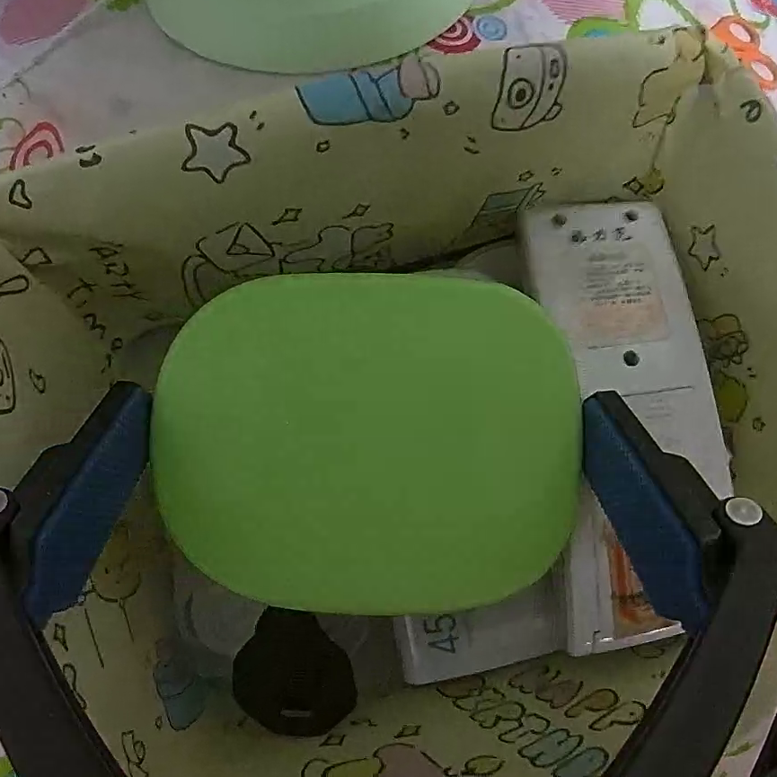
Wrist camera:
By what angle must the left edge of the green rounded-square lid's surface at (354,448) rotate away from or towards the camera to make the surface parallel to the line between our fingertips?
Turn it towards the camera by 1 degree.

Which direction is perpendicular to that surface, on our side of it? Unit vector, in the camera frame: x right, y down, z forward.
(0.04, -0.05, -1.00)

